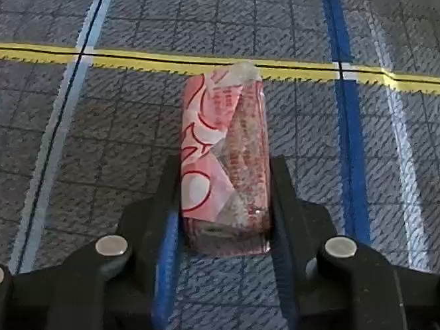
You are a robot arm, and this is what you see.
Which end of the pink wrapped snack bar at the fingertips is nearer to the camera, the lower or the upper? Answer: lower
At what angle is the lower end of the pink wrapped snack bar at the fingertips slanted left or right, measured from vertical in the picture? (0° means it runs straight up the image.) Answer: right by 1 degree
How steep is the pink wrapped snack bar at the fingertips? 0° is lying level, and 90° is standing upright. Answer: 2 degrees
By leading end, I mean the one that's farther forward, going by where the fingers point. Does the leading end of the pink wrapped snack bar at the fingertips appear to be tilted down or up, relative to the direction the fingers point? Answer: up
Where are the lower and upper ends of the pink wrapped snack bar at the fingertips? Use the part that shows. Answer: (x=226, y=256) and (x=223, y=63)
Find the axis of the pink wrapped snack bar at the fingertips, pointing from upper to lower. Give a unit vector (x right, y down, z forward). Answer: (0.01, 0.93, -0.37)
